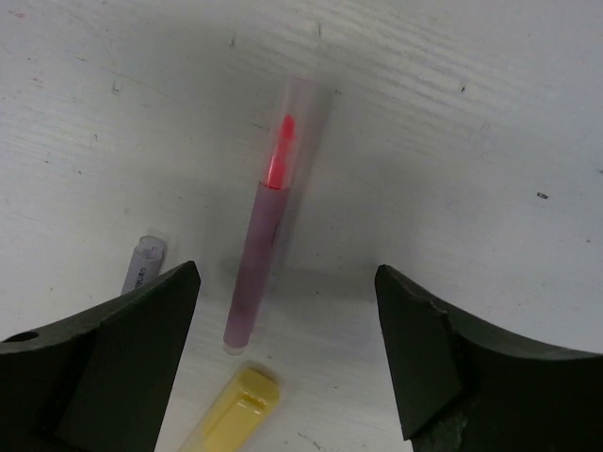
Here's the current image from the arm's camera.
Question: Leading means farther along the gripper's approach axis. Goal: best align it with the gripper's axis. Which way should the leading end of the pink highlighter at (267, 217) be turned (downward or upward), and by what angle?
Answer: Turn it 59° down.

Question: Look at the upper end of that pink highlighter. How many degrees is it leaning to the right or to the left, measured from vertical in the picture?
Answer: 14° right.

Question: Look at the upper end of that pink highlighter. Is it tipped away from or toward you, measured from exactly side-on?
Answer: Toward.

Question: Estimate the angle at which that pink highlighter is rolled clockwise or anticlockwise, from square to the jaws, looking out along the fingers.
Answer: 17° clockwise.

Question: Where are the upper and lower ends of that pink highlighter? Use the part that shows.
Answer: (302, 79) and (233, 354)

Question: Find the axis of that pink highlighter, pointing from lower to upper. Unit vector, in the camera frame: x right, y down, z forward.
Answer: (0.26, -0.91, -0.32)

